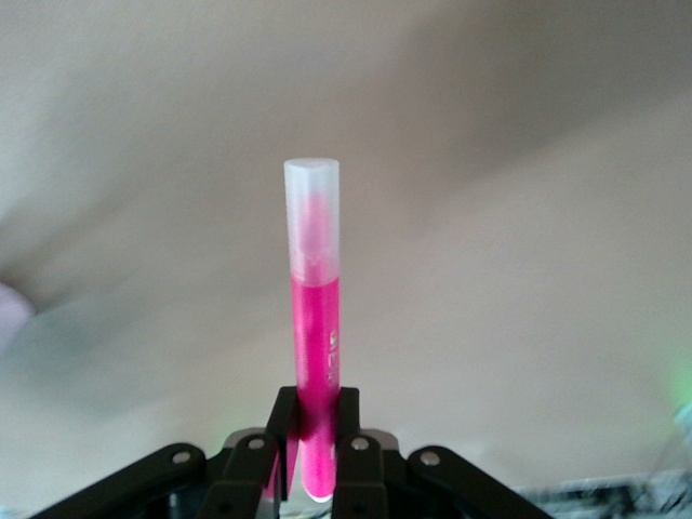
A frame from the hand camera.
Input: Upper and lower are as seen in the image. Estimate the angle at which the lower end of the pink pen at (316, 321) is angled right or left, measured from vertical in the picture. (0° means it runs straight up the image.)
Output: right by 1 deg
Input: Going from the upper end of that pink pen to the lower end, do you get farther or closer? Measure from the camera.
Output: farther
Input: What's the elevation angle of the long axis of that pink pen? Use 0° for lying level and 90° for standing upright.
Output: 28 deg
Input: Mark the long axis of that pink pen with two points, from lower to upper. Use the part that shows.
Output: (320, 501) and (313, 158)
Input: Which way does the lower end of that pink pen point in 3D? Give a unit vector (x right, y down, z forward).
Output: (-0.01, 0.94, 0.33)
